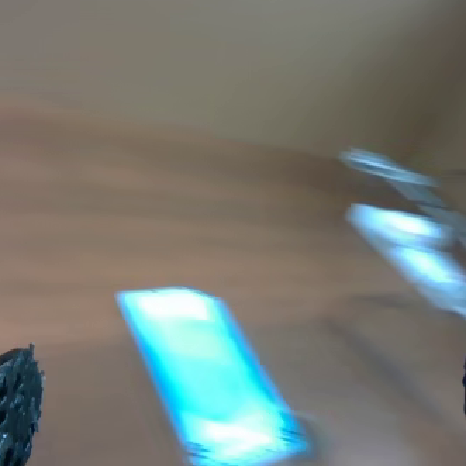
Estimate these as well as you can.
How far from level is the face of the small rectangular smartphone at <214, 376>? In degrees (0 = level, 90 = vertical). 0°
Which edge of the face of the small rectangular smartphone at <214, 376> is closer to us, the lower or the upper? lower
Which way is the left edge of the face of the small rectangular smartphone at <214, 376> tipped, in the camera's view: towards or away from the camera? towards
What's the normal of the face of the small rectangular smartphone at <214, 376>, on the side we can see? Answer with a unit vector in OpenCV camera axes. (0.36, -0.79, -0.50)
